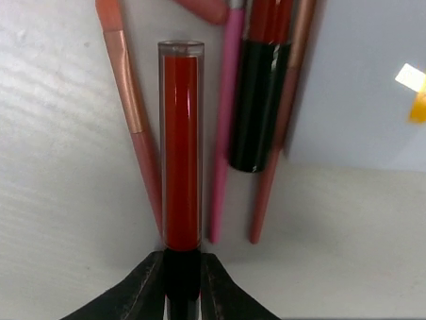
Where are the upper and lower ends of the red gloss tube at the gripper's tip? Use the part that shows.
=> (182, 41) and (181, 251)
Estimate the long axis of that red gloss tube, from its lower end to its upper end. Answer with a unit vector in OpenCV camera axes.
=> (0.04, -0.93, -0.36)
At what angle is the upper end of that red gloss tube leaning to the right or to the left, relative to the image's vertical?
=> 0 degrees
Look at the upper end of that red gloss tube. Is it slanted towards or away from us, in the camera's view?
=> towards us
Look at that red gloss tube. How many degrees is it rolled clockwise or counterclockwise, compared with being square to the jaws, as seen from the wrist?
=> 1 degree clockwise
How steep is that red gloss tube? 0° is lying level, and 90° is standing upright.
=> 4 degrees
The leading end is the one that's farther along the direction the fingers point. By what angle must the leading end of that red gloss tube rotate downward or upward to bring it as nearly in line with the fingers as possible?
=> turn it 70 degrees downward
